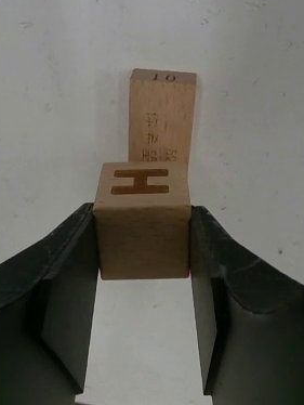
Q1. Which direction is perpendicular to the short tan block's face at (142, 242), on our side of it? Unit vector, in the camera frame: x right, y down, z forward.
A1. (-0.01, 0.55, -0.83)

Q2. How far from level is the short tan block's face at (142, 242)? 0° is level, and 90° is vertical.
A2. 6 deg

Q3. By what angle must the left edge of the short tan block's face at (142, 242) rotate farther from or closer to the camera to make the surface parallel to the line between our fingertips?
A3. Turn it farther from the camera by 1 deg

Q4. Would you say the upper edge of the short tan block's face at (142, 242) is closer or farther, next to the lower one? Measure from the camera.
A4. Closer

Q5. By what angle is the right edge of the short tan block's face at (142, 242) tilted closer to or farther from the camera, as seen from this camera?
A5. Closer by 2 deg

